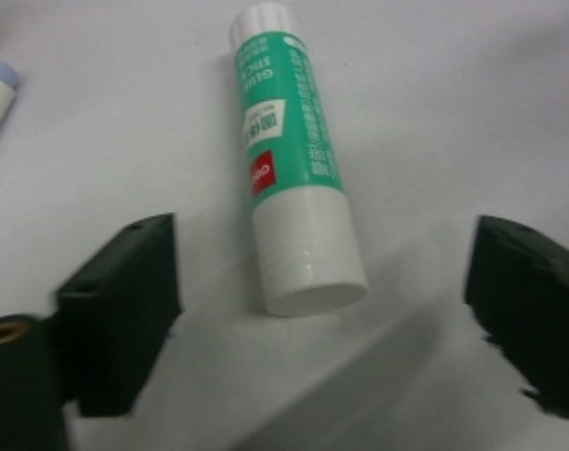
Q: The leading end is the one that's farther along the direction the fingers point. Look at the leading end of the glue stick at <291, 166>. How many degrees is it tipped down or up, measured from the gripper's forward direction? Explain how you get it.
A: Ends: upper <261, 4>; lower <319, 313>
Axis, lower to upper (right, down, forward): x=-0.15, y=-0.90, z=0.42
Fingers: x=0.00, y=-0.30, z=0.95
Result: 47 deg up
